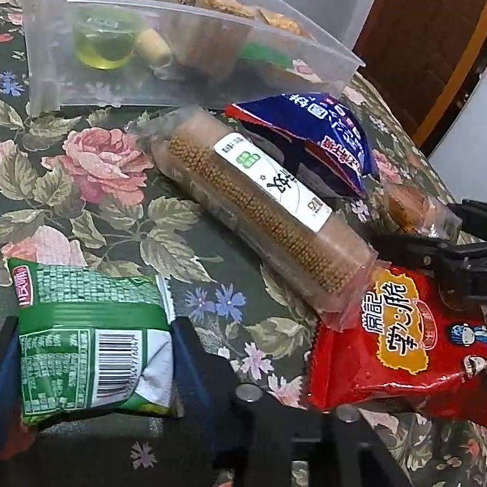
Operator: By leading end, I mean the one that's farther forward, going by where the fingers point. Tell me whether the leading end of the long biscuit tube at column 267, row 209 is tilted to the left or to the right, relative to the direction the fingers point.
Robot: to the left
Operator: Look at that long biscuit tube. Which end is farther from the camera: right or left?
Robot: the left end
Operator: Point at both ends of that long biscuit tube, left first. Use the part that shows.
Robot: column 157, row 119 and column 366, row 308
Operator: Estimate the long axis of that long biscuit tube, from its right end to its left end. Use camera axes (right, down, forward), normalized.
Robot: [-0.73, -0.68, 0.12]
